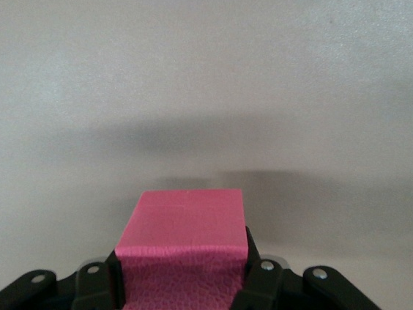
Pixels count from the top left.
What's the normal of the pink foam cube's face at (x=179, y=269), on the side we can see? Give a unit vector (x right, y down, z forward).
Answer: (-0.04, 0.28, -0.96)
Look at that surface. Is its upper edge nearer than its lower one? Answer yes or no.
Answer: yes
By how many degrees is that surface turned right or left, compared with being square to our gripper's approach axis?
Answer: 3° left
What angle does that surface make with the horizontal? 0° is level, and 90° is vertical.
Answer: 11°
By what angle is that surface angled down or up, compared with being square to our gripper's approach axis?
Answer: 5° down
